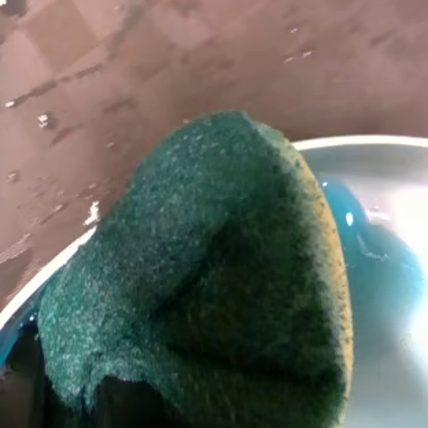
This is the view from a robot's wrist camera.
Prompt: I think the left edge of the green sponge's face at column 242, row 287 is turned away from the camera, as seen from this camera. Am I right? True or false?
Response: false

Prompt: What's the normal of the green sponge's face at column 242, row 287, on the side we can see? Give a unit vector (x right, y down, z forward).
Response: [0.34, 0.07, -0.94]

